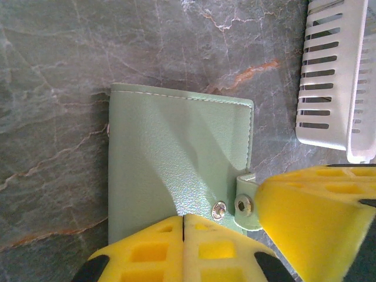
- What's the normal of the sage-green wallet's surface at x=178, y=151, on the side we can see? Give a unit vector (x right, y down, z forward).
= x=0.60, y=0.09, z=-0.79
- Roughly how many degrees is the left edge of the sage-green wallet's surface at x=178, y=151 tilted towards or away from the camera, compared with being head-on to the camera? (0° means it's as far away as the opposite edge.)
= towards the camera by 35 deg
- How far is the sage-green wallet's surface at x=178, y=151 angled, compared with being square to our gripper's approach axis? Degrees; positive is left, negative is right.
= -39
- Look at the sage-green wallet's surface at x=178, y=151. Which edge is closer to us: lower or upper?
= the upper edge
